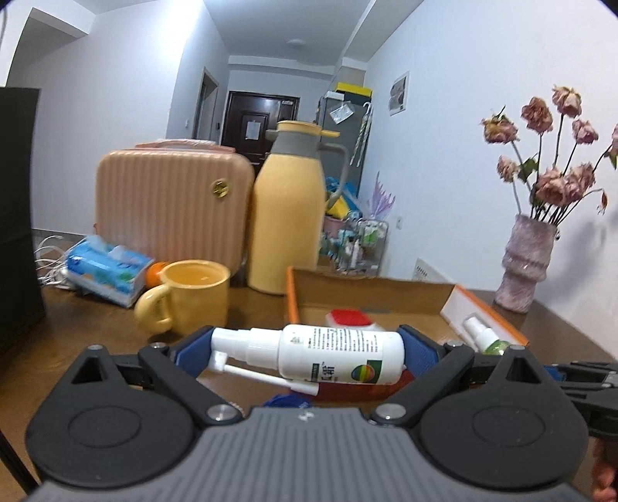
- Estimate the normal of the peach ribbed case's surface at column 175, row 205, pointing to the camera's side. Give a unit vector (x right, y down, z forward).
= [0.14, 0.29, -0.95]
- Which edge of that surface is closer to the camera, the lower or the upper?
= the upper edge
